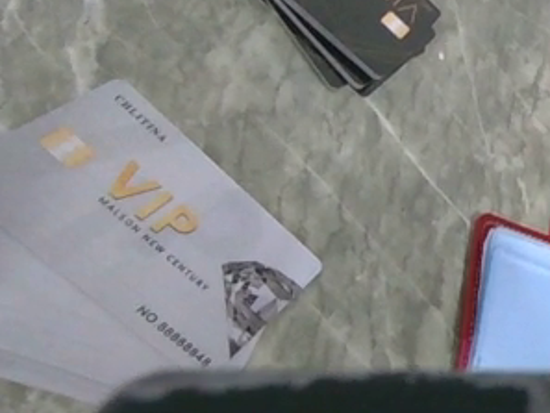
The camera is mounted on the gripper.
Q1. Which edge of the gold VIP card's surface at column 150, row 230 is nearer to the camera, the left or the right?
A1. The left edge.

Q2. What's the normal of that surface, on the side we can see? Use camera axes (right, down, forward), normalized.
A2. [0.41, -0.34, -0.85]

